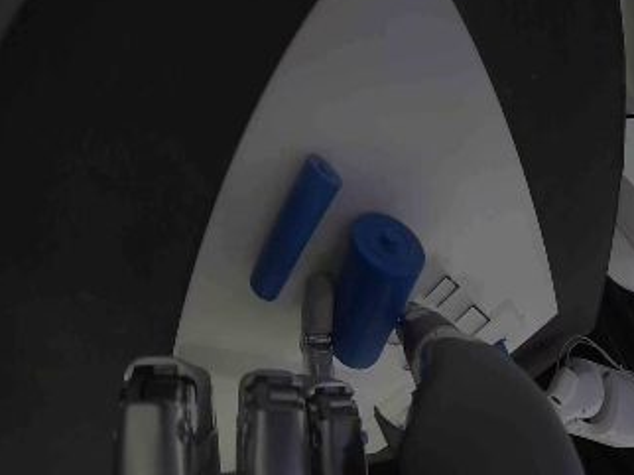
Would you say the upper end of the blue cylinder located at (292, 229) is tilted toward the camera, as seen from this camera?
yes

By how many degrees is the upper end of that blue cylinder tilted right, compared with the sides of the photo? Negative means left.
27

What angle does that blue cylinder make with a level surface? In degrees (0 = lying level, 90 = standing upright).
1°

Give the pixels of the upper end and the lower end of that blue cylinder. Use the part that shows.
(328, 164) and (259, 295)

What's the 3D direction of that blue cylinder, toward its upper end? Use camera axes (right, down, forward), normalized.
[0.53, -0.73, -0.44]

